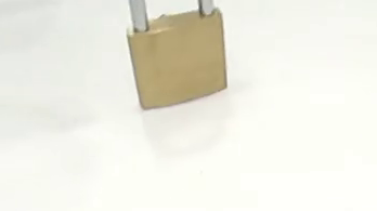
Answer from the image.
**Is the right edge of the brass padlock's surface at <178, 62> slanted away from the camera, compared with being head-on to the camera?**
Yes

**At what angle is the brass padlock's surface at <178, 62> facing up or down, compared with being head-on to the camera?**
Down by 18 degrees

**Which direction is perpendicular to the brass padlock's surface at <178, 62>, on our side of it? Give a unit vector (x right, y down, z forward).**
[0.22, 0.34, -0.91]

